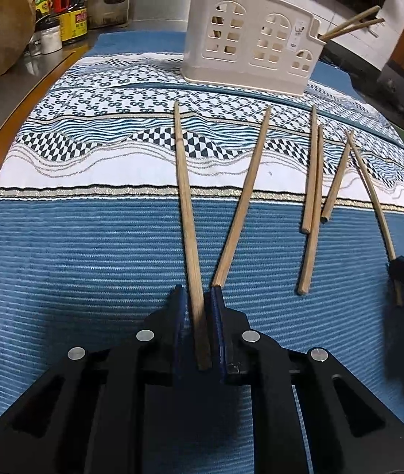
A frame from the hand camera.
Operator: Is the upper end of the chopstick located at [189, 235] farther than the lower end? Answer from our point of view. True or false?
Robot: True
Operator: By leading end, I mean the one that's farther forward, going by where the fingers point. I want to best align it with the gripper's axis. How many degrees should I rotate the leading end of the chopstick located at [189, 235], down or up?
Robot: Turn it down by 49 deg
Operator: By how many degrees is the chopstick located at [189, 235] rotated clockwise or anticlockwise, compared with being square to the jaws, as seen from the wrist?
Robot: Anticlockwise by 9 deg
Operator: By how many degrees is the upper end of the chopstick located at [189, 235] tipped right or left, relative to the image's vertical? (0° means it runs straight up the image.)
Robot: Left by 6 deg
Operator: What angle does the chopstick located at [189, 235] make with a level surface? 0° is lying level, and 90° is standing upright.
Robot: 0 deg
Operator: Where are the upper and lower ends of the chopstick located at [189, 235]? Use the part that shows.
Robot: [175, 101] and [205, 369]
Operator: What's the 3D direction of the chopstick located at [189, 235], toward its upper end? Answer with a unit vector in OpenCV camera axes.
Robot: [-0.12, -0.90, 0.41]
